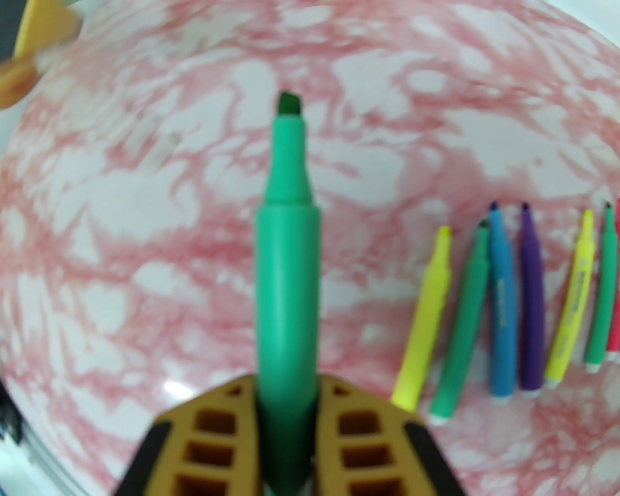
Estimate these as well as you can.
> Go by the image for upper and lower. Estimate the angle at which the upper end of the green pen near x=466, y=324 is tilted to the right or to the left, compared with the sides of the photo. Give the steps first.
Ends: upper x=483, y=220; lower x=435, y=424
Result: 13 deg right
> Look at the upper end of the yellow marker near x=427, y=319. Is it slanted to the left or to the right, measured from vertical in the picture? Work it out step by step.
Ends: upper x=445, y=226; lower x=400, y=409
Result: right
